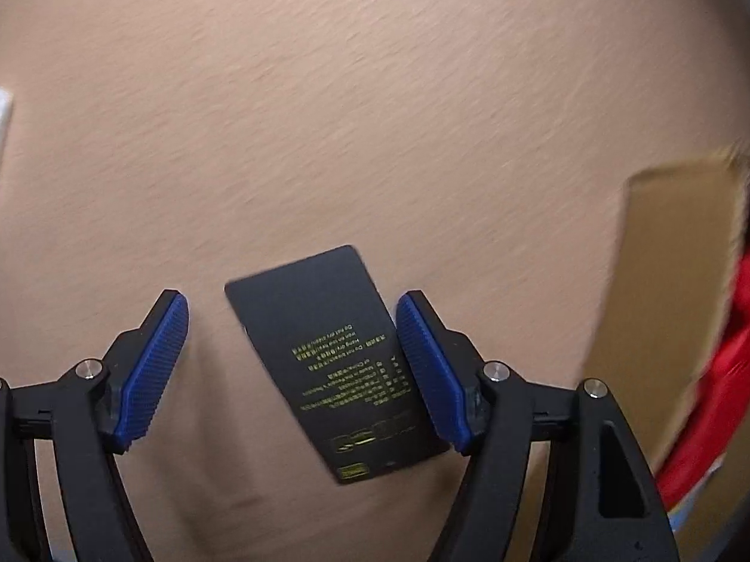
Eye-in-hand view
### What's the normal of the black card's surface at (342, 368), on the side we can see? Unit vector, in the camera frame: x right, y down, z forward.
x=-0.01, y=0.18, z=-0.98

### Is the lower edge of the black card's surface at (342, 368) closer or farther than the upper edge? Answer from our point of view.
farther

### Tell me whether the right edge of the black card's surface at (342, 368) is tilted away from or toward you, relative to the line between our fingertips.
toward

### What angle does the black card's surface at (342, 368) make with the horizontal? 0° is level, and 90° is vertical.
0 degrees

